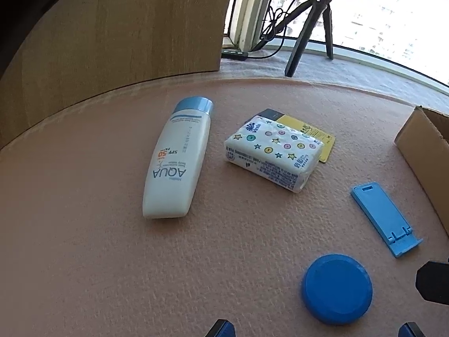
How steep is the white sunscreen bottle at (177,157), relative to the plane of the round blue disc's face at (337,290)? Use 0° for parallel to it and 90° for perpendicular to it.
3 deg
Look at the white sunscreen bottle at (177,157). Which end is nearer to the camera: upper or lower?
the lower end
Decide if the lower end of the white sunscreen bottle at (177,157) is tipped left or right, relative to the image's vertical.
left
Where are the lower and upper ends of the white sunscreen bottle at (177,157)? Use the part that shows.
(160,220) and (200,96)
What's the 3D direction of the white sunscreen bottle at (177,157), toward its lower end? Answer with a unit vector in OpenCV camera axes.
(-0.10, 0.75, -0.65)
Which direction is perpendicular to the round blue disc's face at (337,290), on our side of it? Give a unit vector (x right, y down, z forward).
(-0.04, -0.70, -0.71)
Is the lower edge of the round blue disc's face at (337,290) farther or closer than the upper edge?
closer
